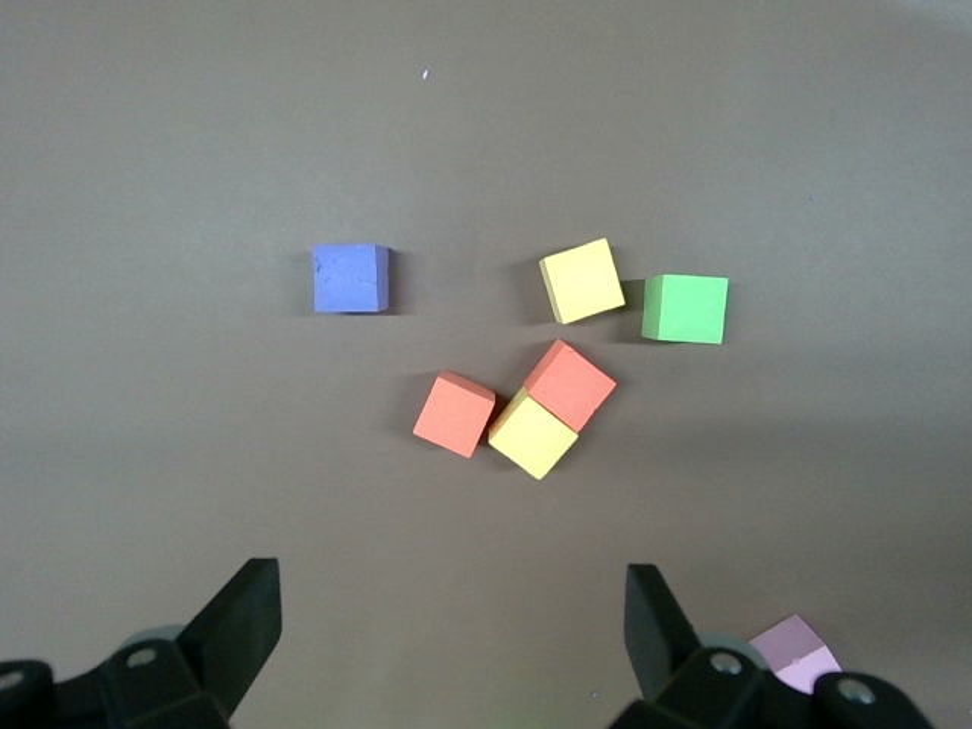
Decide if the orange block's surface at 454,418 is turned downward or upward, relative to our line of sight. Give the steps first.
Normal (right, down, forward): (-0.01, 0.13, -0.99)
Result: downward

